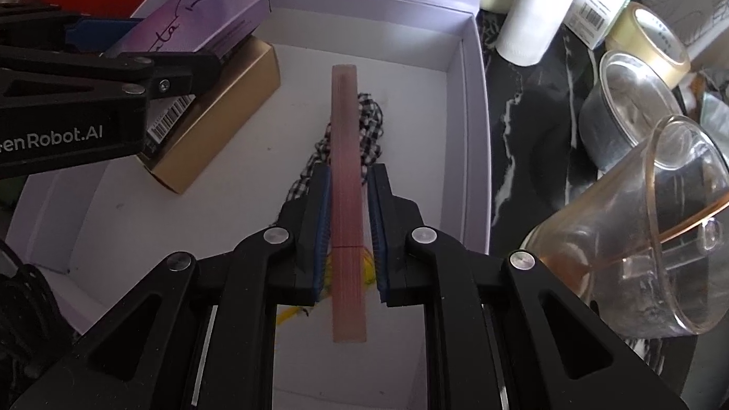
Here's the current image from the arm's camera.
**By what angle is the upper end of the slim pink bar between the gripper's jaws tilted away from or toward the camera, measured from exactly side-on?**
away from the camera by 19°

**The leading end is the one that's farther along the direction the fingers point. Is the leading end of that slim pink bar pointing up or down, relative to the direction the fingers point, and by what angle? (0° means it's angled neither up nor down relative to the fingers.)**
up by 38°

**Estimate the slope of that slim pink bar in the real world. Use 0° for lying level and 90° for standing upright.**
0°

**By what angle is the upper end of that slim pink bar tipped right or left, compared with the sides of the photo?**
left by 1°

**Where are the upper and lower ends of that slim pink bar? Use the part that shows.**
(343, 65) and (350, 342)

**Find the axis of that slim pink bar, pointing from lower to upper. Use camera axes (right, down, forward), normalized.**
(-0.04, -0.96, 0.27)

